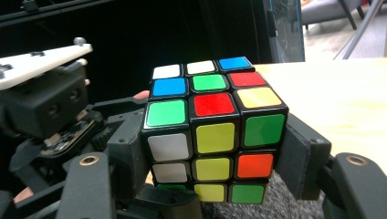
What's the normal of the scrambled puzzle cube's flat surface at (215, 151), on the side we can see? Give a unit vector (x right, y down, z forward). [0.08, 0.49, -0.87]
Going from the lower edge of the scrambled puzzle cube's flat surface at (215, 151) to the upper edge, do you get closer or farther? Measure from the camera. closer
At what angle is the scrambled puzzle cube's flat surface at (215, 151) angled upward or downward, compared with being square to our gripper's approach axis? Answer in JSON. {"direction": "down", "degrees": 12}
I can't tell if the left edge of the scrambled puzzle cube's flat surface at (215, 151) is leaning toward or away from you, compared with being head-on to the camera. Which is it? toward
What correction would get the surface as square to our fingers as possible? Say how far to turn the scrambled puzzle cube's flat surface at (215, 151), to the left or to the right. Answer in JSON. {"turn": "left", "degrees": 5}
